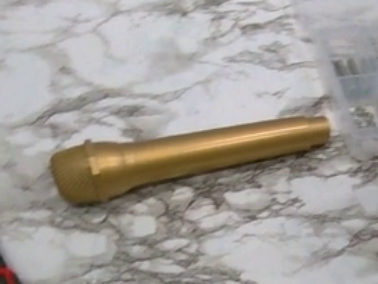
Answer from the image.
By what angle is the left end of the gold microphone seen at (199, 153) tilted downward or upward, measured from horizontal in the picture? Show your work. Ends: left (55, 181); right (329, 127)
Result: Down by 11 degrees
